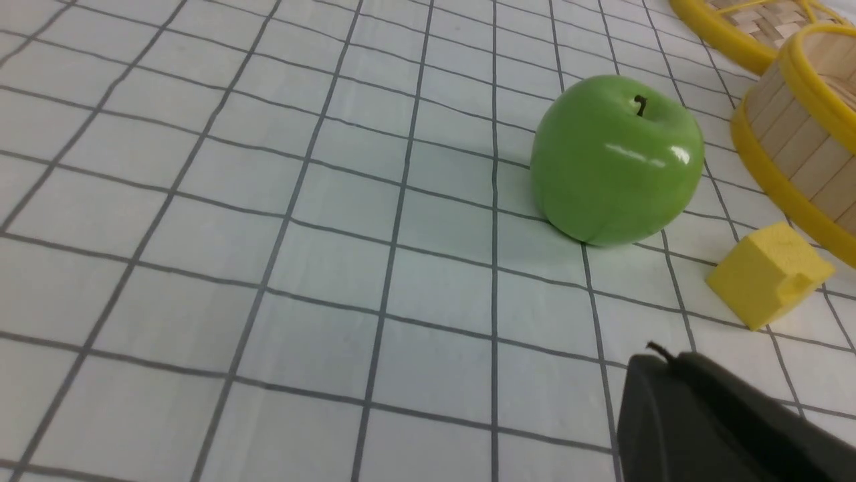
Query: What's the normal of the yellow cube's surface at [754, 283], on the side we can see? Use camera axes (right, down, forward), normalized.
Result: x=-0.82, y=0.23, z=-0.53
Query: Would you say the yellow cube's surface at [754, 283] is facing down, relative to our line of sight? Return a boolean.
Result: True
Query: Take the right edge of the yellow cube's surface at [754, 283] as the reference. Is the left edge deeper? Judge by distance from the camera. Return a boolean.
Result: True
